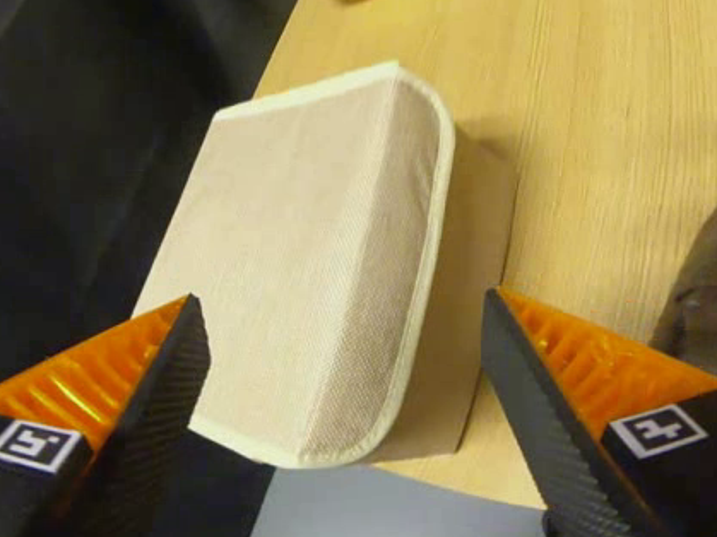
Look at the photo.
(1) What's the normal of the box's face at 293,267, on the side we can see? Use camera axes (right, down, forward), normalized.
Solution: [-0.63, -0.25, -0.73]
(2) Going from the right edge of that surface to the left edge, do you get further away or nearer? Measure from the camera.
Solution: Further away
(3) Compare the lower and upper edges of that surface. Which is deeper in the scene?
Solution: Upper
